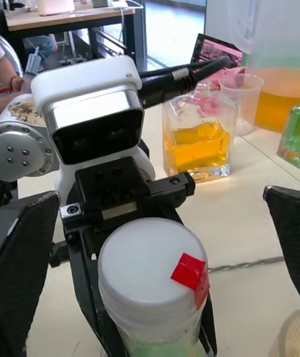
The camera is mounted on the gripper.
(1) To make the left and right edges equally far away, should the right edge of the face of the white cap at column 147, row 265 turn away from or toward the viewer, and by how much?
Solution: Turn it 3 deg away from the viewer.
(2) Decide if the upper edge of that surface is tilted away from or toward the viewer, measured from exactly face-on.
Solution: Away from the viewer.
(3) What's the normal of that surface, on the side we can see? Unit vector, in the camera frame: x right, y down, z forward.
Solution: (-0.05, -0.74, -0.68)
